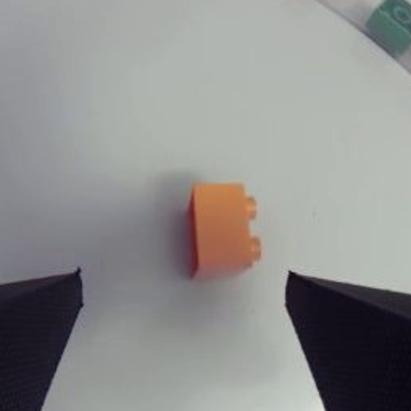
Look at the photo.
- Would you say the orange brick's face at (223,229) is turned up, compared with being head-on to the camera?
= Yes
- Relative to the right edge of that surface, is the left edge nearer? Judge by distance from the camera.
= Yes
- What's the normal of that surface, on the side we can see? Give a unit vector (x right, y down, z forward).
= [0.10, -0.29, -0.95]
